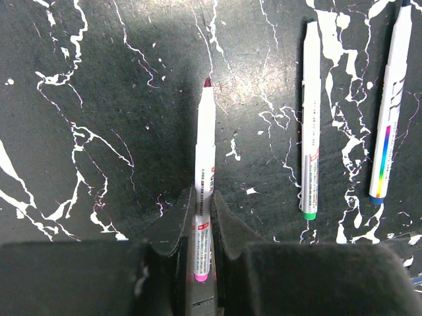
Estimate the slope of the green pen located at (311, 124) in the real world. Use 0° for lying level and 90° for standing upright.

2°.

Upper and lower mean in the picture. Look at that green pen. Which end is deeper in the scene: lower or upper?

Lower.

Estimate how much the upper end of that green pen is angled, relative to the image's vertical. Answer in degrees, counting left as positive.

-1

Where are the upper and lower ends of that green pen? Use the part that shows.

(312, 20) and (308, 220)

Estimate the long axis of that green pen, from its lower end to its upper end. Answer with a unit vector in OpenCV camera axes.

[-0.15, -0.89, -0.43]

